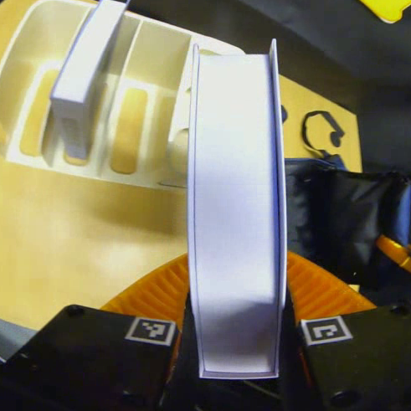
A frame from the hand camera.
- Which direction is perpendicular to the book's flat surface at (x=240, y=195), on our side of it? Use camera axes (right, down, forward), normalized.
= (-0.10, 0.02, -1.00)
